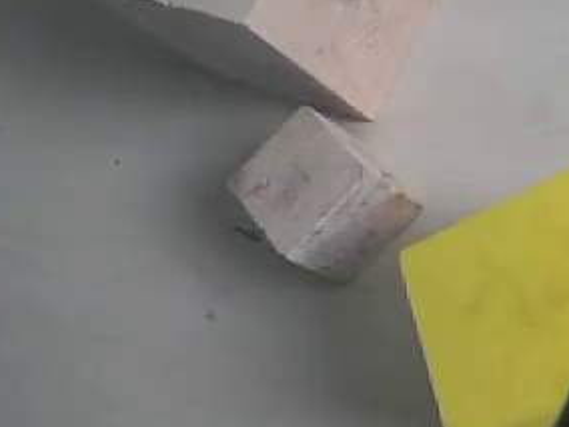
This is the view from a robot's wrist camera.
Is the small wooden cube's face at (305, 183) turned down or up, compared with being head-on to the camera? up
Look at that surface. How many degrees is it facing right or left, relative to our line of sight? left by 36 degrees
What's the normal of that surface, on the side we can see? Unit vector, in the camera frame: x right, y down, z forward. (-0.58, -0.28, -0.76)
